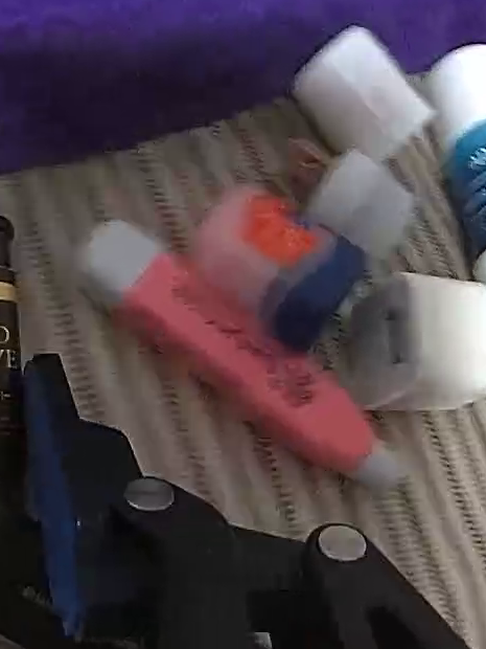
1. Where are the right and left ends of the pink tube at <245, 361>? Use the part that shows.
<398, 482> and <86, 240>
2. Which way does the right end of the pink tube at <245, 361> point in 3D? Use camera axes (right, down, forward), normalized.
[0.79, 0.60, 0.13]
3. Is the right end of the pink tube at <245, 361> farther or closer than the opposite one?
Farther.
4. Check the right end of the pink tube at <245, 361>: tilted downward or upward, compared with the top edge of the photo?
Down.
